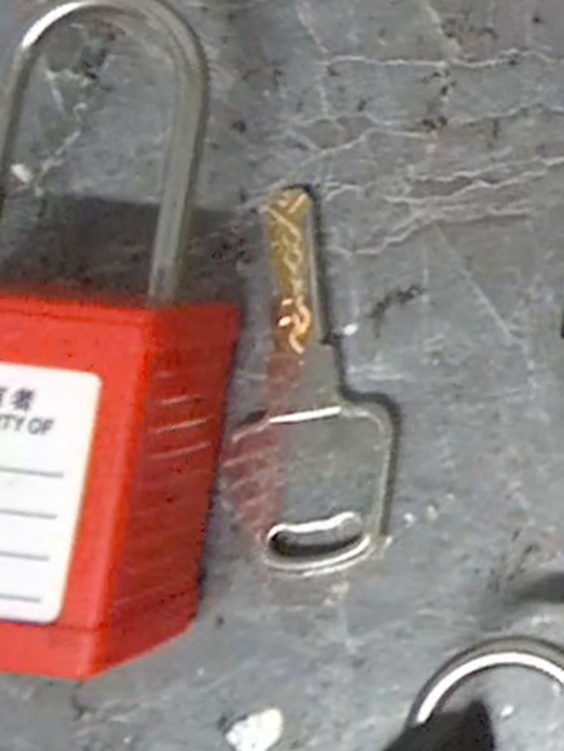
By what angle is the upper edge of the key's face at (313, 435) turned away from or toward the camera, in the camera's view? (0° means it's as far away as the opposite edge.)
Toward the camera by 8 deg.

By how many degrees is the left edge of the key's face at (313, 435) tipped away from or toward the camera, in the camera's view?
Away from the camera by 30 deg.

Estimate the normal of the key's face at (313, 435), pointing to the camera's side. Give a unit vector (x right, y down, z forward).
(-0.52, 0.08, -0.85)

